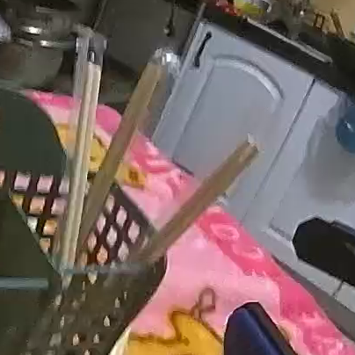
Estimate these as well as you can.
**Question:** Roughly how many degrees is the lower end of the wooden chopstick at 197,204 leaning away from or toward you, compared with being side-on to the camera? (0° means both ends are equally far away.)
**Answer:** Away by 24 deg.

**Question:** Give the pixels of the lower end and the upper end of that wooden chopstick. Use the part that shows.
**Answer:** 139,264 and 254,142

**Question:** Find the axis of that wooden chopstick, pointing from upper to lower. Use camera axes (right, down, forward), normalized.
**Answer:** [-0.62, 0.68, 0.39]

